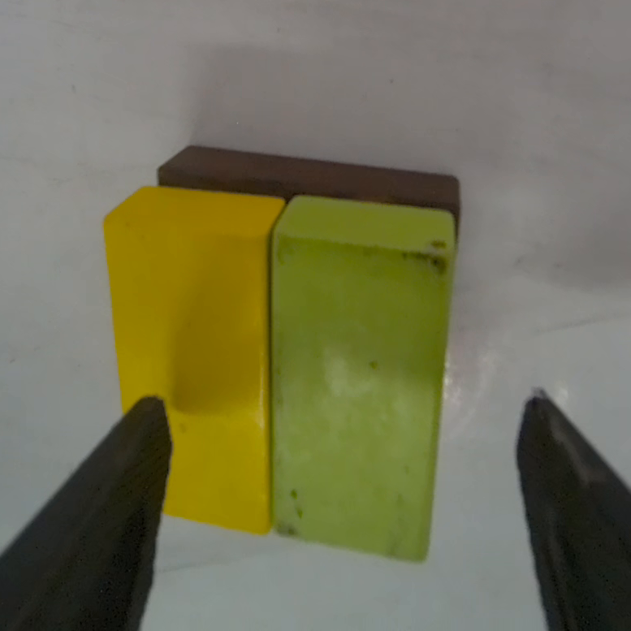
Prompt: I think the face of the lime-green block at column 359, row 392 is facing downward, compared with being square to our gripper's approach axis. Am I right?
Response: Nope

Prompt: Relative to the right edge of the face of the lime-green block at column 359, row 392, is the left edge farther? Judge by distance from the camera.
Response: Yep

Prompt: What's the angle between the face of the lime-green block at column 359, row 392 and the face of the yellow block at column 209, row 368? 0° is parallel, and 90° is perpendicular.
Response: 1 deg

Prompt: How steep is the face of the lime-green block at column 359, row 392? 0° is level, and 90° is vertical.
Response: 1 deg

